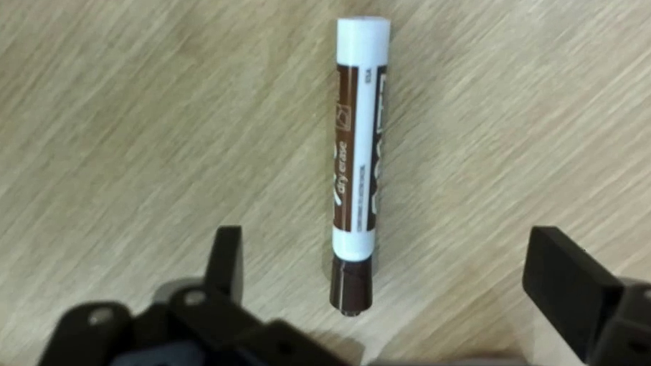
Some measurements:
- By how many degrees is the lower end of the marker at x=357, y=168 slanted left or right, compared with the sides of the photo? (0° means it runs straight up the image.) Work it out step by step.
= Ends: lower x=348, y=316; upper x=366, y=16
Result: 3 degrees left
